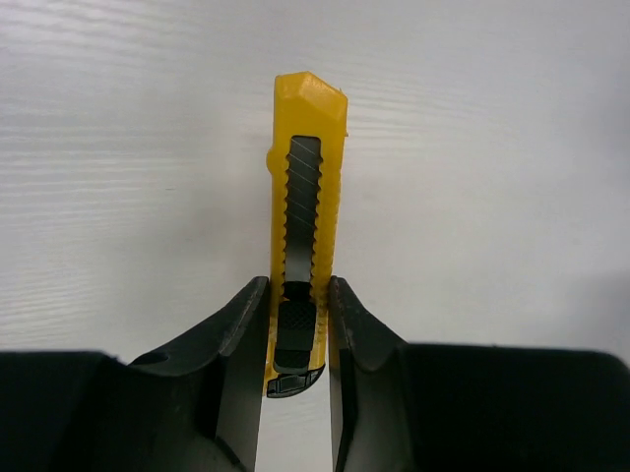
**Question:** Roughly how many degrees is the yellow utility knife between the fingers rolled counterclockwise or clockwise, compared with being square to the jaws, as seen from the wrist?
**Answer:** Clockwise by 4 degrees.

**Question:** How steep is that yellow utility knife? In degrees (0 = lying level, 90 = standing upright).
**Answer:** 6 degrees.

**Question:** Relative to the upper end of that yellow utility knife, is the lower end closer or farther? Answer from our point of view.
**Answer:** Farther.

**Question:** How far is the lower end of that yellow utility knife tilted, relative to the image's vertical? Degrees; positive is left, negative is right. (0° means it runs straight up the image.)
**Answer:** 3

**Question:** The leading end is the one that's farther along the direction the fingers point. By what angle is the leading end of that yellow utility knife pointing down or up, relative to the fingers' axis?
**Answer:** Up by 63 degrees.

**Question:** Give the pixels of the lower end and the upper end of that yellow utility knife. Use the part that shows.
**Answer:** <294, 397> and <311, 72>

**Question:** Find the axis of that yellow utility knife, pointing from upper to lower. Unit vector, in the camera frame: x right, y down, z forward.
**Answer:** x=-0.06, y=0.92, z=0.38

